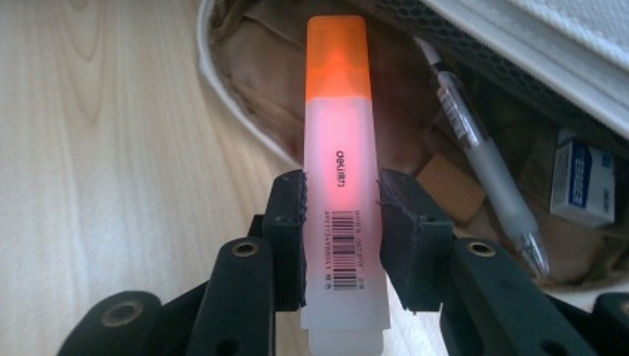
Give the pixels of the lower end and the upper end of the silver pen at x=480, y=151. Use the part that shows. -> x=546, y=277 and x=420, y=37
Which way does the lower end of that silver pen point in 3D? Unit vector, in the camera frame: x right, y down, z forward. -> (0.26, 0.89, -0.37)
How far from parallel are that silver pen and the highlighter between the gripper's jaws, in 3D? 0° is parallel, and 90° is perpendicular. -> 16 deg.
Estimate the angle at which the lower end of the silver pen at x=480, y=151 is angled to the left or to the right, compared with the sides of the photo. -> 28 deg right.
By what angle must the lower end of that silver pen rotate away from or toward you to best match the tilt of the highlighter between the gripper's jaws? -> Turn it 12 deg toward me.
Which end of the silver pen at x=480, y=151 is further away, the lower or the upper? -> Upper.
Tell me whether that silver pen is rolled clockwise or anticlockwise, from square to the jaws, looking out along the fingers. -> Anticlockwise.
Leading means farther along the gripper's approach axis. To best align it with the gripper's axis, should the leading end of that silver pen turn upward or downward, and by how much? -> Turn it 50 deg down.
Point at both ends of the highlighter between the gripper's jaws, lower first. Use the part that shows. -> x=345, y=355 and x=334, y=15
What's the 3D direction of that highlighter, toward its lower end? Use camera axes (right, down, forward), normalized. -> (-0.01, 0.90, -0.44)
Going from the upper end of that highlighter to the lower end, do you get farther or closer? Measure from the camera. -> Closer.
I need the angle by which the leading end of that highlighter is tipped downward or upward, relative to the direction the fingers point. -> 46 deg up.
